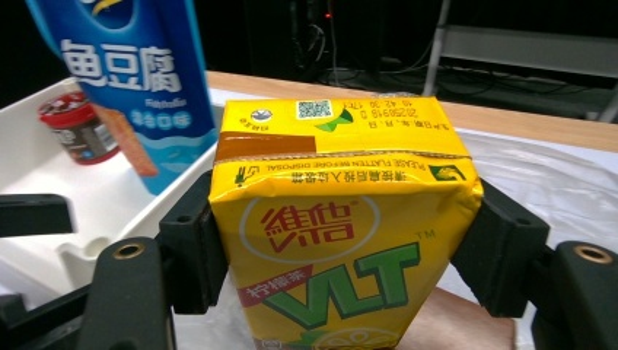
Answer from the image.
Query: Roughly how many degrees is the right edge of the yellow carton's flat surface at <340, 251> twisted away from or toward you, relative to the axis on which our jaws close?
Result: away from me by 2°
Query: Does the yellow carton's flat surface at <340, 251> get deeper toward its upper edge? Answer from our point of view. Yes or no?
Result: no
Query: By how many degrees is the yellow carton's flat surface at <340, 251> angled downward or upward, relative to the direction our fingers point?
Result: downward by 22°
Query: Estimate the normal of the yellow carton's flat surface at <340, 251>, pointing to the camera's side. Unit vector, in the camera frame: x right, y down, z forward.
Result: [0.04, 0.64, -0.77]
